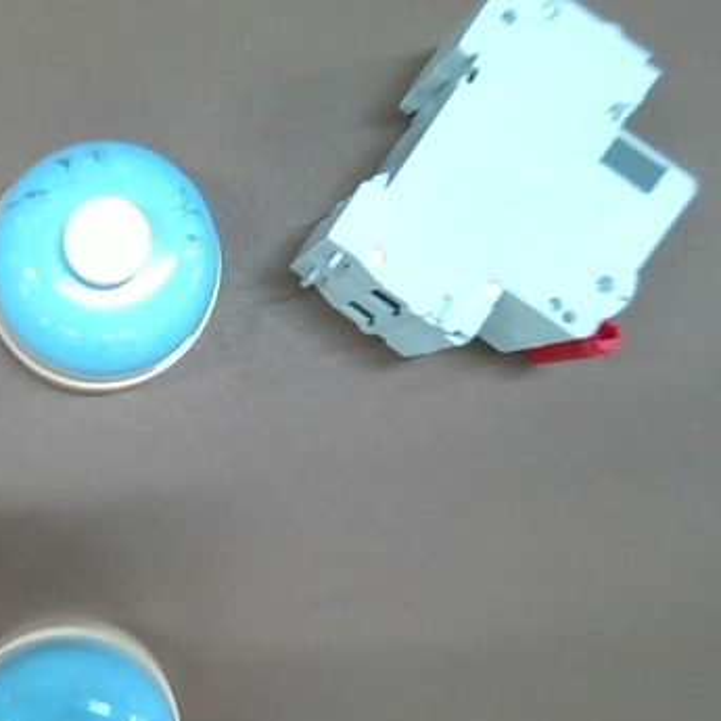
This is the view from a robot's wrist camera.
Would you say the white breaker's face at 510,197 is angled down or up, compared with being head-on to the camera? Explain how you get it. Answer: Normal (right, down, forward): [0.34, -0.08, -0.94]
Result: Up.
